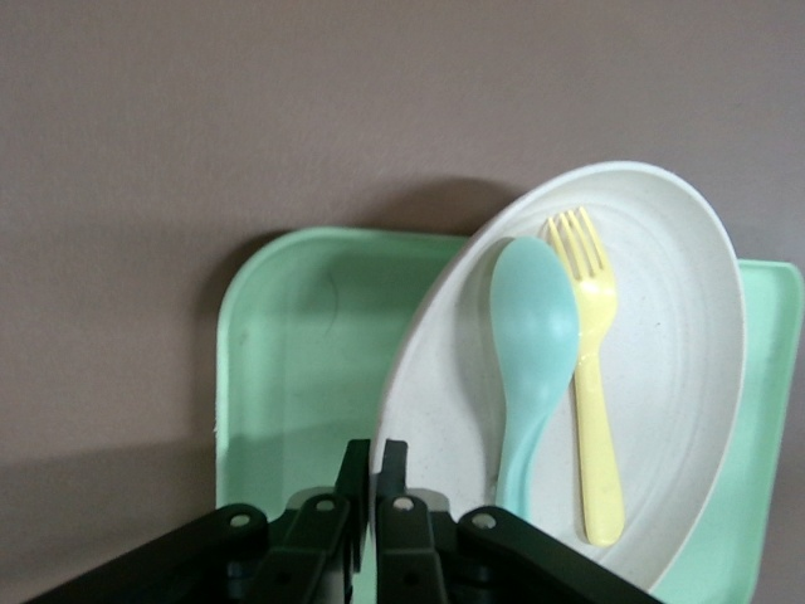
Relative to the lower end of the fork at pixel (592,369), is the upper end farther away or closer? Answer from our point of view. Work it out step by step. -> Ends: upper (584,207); lower (600,544)
Axis, lower to upper (right, down, forward): [-0.16, -0.95, -0.28]
Result: Closer.
